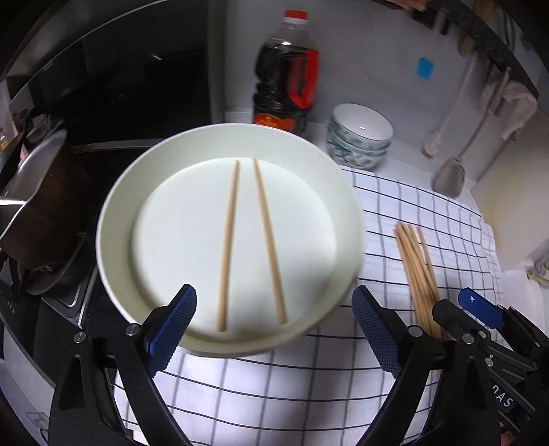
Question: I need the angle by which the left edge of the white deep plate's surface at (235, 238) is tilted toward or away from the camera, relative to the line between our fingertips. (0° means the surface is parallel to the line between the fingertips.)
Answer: toward the camera by 5°

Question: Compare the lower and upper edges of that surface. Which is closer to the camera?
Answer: the lower edge

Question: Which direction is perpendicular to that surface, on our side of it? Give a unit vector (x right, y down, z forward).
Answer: x=0.11, y=-0.55, z=-0.83

